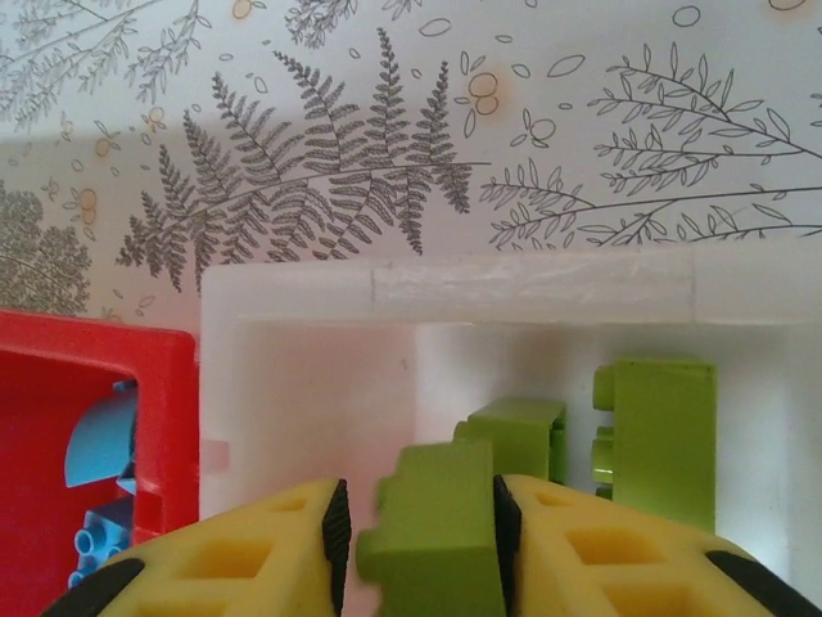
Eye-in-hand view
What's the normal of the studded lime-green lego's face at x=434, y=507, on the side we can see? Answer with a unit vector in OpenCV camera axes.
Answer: x=-0.15, y=-0.95, z=-0.27
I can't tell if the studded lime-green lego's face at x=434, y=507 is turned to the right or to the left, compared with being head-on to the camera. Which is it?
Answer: left
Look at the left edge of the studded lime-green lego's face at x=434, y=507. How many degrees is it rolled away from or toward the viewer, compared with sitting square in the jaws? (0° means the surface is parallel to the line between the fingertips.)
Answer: away by 8°
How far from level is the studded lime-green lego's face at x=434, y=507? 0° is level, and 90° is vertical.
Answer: 70°
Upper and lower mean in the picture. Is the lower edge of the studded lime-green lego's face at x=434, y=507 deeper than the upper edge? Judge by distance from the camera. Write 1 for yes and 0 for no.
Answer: 0
